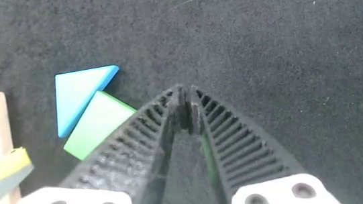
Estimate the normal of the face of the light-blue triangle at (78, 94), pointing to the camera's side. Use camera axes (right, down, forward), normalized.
[-0.15, -0.01, -0.99]

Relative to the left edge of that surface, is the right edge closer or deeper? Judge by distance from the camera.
closer

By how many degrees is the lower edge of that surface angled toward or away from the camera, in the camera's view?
3° toward

